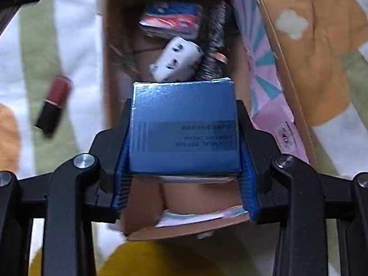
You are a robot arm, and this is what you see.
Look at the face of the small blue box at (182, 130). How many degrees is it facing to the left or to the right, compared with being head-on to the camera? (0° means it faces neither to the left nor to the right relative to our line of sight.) To the left by 6°
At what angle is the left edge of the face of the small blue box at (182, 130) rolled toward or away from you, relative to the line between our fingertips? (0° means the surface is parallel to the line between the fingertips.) Away from me by 6°
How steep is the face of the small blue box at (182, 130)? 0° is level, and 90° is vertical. 3°
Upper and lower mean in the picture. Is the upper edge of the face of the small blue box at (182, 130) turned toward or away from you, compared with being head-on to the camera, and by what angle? Away from me by 12°
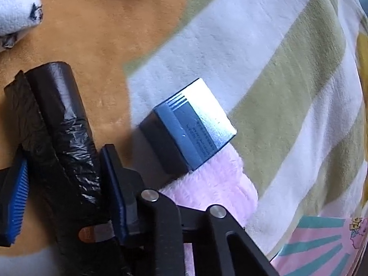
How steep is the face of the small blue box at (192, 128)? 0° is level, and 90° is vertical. 12°
